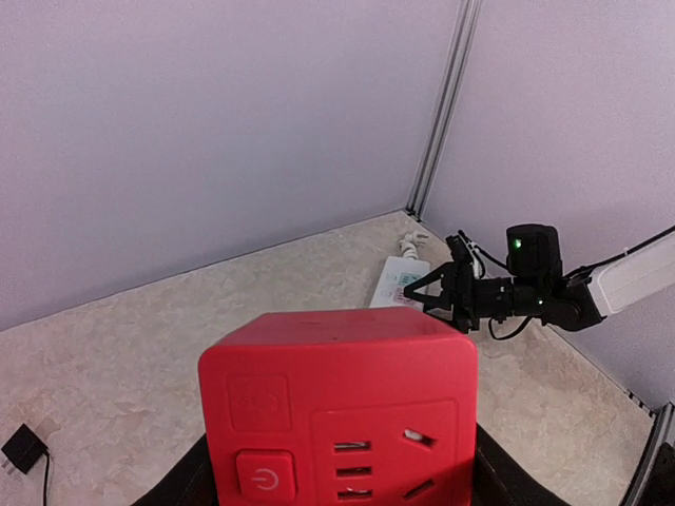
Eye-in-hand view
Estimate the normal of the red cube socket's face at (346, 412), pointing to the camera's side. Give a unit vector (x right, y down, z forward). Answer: x=0.03, y=-0.08, z=-1.00
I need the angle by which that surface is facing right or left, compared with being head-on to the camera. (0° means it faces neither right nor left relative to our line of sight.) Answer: Right by 3°
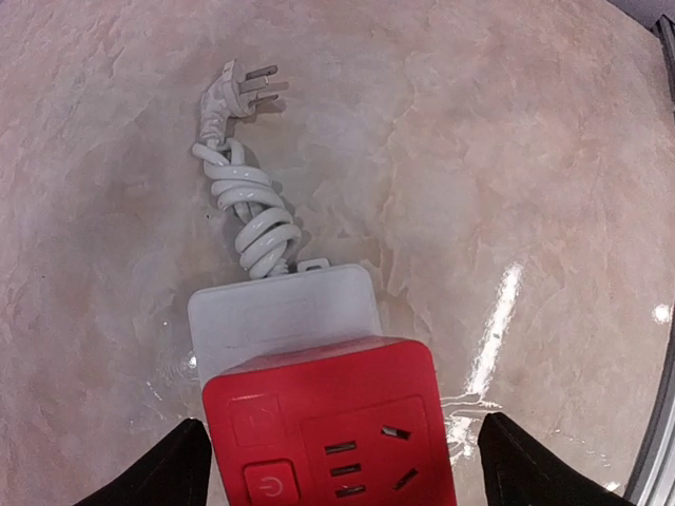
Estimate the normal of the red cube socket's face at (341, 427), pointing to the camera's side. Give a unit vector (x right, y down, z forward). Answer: x=0.07, y=-0.22, z=-0.97
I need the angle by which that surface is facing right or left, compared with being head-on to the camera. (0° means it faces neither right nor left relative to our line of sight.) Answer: Right by 4°
